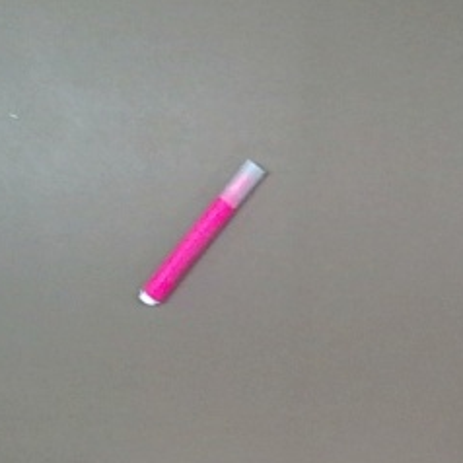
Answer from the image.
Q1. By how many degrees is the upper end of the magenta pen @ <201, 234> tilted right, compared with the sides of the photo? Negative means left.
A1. 39

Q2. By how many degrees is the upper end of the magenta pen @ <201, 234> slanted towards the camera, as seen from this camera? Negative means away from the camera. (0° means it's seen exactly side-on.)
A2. 4

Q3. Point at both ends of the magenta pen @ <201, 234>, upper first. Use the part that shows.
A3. <258, 164> and <145, 304>

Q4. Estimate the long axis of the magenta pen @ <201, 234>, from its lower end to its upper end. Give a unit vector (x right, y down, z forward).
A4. (0.63, -0.77, -0.05)

